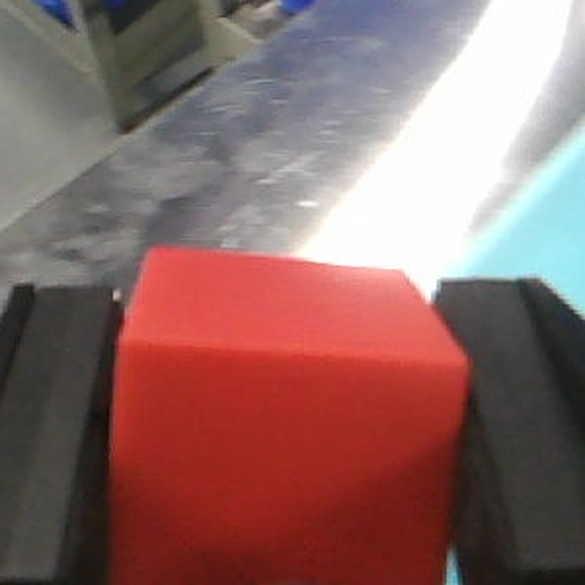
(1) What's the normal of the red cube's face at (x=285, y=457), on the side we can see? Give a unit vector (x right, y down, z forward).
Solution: x=0.10, y=0.50, z=-0.86
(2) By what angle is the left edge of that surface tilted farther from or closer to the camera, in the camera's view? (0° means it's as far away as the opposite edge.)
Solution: closer to the camera by 6 degrees
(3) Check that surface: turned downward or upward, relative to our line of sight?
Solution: downward
